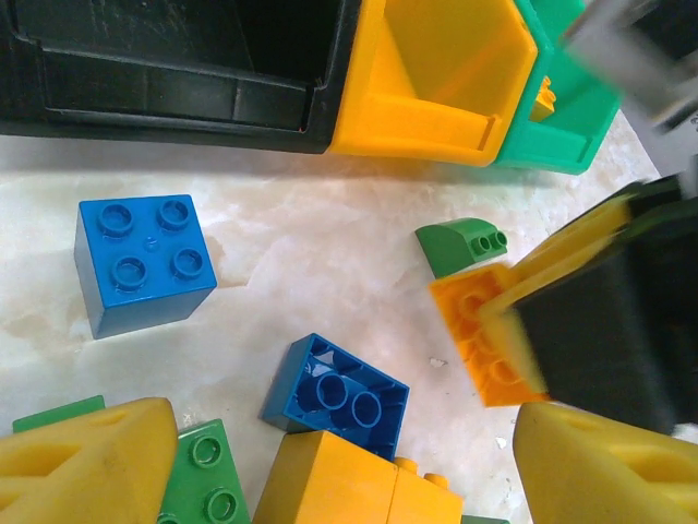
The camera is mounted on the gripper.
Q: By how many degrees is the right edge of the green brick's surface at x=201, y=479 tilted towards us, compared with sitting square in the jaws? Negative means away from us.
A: -33
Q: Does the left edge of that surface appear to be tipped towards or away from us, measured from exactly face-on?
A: towards
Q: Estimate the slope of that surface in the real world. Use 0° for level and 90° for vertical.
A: 5°
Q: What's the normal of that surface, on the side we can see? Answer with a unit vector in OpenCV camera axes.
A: [0.55, -0.42, -0.72]
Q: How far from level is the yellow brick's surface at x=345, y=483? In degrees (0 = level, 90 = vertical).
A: 1°
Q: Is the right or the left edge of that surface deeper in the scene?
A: right
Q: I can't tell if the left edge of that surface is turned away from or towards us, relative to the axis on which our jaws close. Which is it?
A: towards
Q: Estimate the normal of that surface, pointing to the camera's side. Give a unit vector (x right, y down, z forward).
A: [0.53, -0.37, -0.77]
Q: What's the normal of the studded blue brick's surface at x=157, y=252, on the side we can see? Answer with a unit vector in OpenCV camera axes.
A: [0.54, -0.33, -0.78]
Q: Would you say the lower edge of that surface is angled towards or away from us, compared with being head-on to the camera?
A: towards
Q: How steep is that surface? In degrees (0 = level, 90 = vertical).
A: 1°
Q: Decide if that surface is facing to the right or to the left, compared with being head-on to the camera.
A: right
